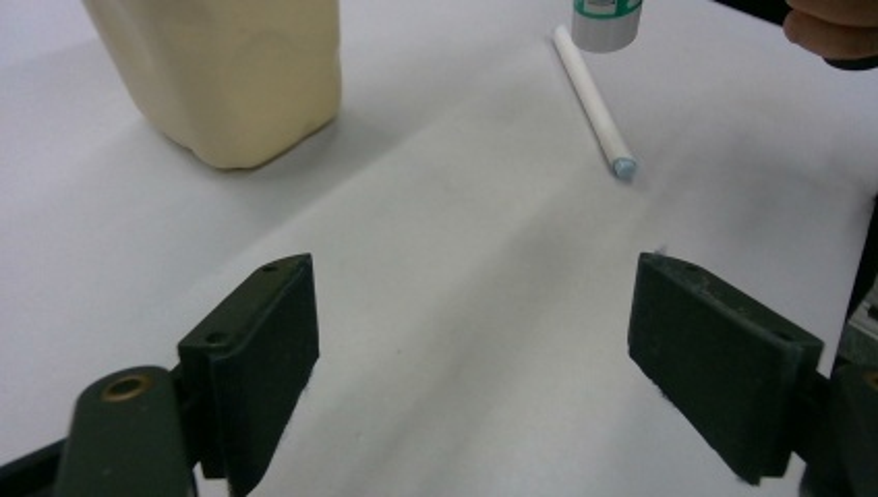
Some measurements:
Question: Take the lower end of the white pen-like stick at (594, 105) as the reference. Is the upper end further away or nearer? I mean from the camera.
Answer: Further away

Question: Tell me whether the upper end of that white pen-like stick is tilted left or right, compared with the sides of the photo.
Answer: Left

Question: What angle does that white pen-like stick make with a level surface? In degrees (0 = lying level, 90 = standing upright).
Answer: 0°

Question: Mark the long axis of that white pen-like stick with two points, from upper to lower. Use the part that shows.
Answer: (557, 28) and (629, 179)

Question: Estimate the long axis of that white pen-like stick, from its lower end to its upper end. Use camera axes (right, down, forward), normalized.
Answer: (-0.09, -0.81, 0.58)

